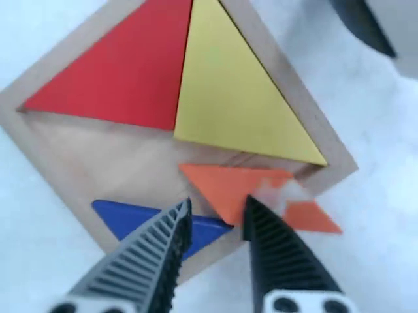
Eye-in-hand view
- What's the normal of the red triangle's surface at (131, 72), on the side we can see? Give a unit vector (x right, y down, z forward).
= x=-0.03, y=0.16, z=-0.99
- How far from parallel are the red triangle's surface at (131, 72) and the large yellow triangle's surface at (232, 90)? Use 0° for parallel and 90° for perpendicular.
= 0°
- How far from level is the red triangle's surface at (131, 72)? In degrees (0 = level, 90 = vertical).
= 1°
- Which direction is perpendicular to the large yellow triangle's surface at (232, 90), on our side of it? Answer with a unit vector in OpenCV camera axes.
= x=-0.04, y=0.15, z=-0.99
